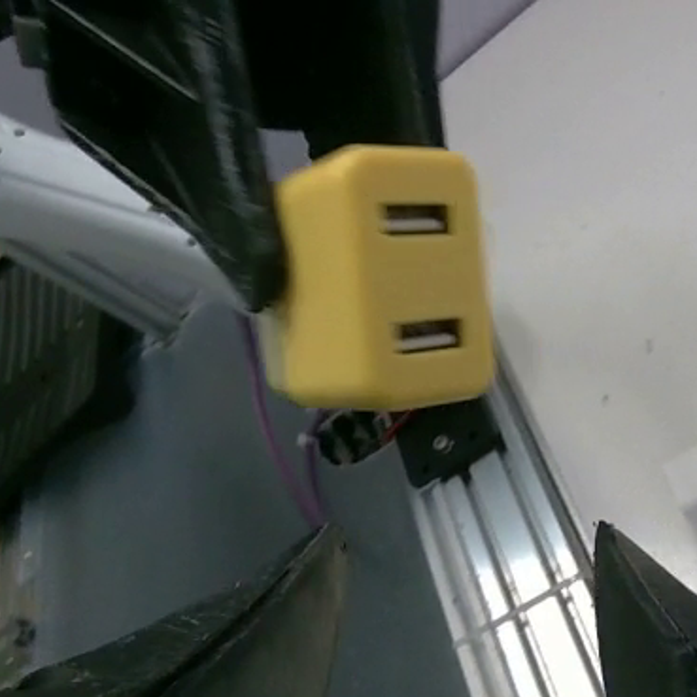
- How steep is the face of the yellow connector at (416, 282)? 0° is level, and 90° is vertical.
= 72°.
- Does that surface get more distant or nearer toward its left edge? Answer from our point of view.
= Nearer.
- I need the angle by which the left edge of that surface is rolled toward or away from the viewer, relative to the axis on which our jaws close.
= Toward by 32°.
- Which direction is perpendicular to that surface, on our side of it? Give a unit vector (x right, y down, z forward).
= (0.36, 0.02, -0.93)
